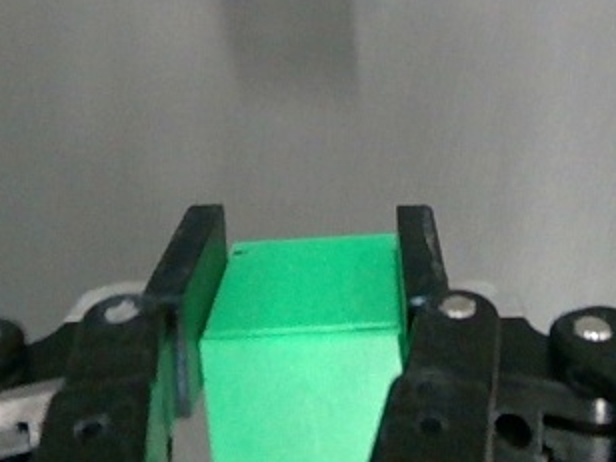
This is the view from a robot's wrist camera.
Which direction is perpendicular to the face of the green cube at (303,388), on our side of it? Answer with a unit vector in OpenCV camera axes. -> (-0.08, 0.39, -0.92)
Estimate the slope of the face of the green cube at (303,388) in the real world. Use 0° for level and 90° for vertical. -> 6 degrees.
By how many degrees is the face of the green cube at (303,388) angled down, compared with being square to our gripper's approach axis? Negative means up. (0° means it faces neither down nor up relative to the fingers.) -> 1
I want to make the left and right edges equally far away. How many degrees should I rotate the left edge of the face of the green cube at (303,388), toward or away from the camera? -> Turn it 5 degrees toward the camera.
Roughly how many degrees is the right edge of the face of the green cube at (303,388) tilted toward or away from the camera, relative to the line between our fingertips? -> 1 degree toward.
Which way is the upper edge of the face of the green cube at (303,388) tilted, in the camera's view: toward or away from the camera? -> Toward.
